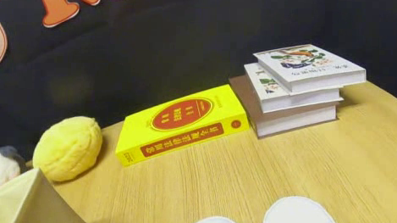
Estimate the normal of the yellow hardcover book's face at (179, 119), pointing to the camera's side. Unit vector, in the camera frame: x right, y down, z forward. x=-0.30, y=-0.86, z=-0.42
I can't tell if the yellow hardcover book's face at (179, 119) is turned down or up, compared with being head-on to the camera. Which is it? up
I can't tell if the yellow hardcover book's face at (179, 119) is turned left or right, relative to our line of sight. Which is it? left
